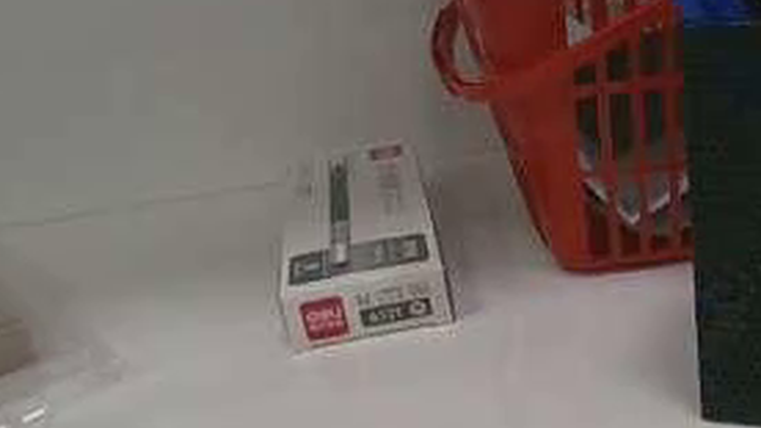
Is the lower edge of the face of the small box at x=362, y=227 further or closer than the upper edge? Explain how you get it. Normal (right, down, forward): (-0.19, -0.92, -0.35)
Result: closer
